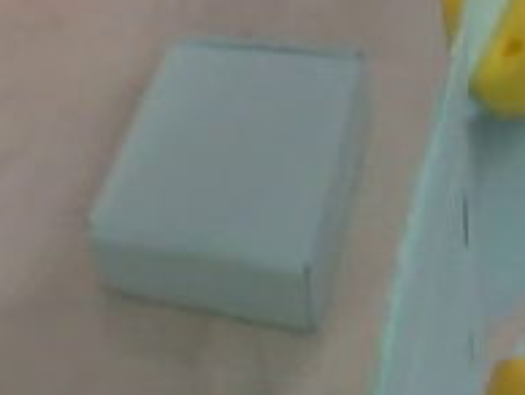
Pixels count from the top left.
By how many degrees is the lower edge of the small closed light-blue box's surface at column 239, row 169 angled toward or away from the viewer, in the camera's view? 45° toward
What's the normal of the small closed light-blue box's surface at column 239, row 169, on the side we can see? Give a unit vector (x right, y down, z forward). [-0.04, -0.69, -0.73]
